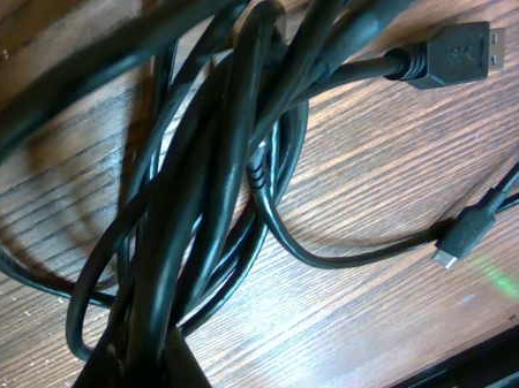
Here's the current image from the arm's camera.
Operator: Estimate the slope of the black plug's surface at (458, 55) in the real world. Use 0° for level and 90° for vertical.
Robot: 31 degrees
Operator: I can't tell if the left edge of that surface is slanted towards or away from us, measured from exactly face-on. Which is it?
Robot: Towards
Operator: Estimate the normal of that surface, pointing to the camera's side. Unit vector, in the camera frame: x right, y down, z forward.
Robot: [0.22, 0.20, -0.96]
